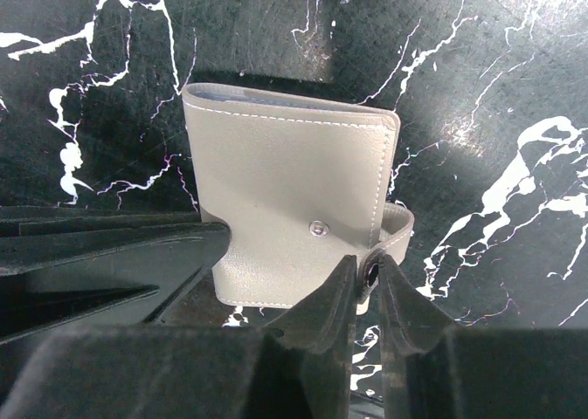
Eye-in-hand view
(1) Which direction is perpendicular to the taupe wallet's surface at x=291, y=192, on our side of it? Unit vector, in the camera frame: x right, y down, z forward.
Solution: [-0.20, 0.59, -0.78]
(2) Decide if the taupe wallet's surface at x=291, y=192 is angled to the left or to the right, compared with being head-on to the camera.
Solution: left
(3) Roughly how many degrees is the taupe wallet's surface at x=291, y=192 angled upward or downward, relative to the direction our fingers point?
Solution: up by 13°
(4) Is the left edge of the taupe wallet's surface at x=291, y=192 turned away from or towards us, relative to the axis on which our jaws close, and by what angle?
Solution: away by 3°
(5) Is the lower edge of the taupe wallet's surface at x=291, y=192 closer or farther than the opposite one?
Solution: farther
